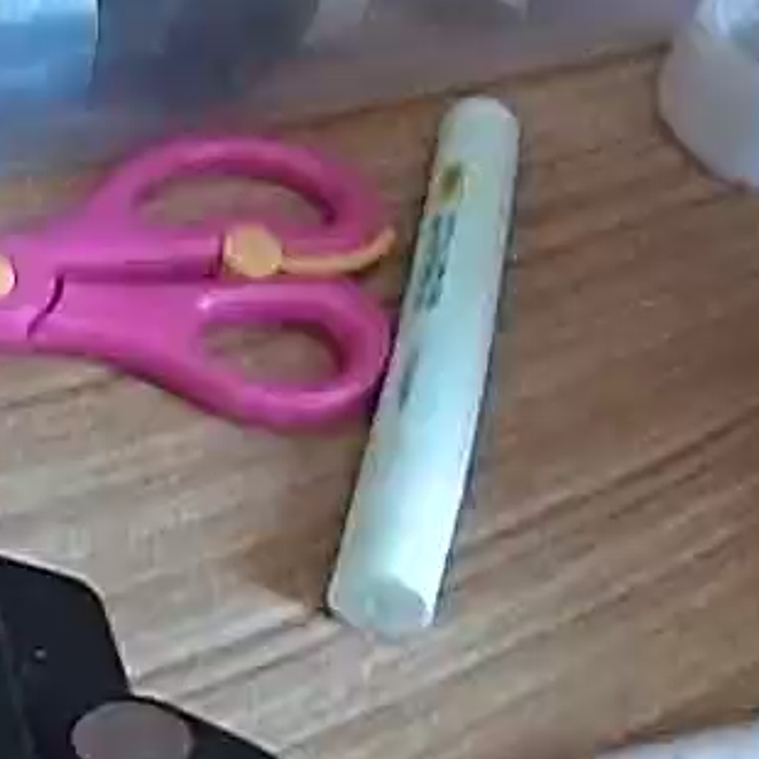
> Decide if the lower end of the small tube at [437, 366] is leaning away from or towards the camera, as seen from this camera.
Towards the camera
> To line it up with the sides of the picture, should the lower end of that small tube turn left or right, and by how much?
Turn it 11° right
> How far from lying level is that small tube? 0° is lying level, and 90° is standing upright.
0°
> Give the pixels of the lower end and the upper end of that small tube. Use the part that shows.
[375, 632] and [483, 96]
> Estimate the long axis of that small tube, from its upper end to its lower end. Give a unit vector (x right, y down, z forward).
x=-0.17, y=0.73, z=-0.66
